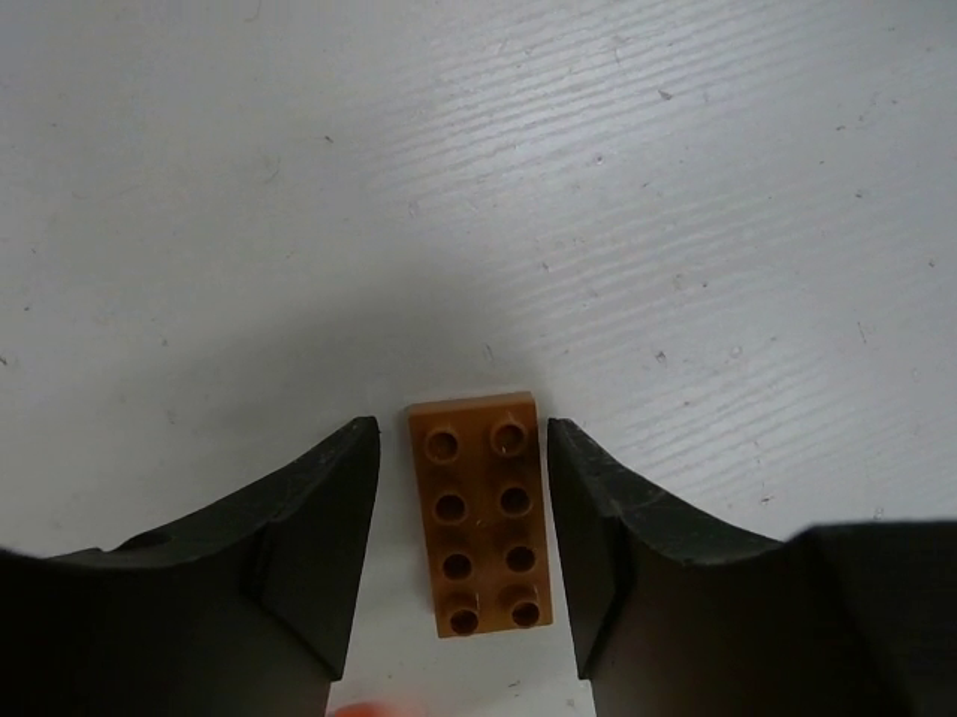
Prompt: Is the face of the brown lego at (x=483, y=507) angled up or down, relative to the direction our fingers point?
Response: up

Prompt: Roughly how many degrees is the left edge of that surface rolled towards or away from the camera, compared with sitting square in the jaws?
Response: 1° towards

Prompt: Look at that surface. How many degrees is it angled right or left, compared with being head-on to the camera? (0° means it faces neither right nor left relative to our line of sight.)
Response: 2° right

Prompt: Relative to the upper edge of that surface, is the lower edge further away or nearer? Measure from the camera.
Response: further away

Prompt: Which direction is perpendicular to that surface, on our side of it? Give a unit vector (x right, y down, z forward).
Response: x=0.02, y=0.18, z=-0.98

